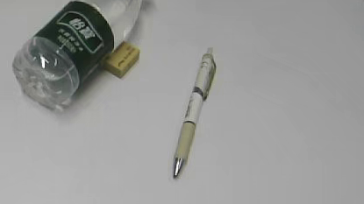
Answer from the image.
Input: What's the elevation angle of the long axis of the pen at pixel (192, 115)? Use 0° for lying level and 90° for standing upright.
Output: 1°
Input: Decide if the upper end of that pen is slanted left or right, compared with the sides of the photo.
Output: Right
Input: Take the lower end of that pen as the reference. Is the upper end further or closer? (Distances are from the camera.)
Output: Further
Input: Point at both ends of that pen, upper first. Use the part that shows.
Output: (212, 48) and (174, 178)
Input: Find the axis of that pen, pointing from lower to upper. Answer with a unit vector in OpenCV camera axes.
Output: x=0.21, y=-0.74, z=0.64
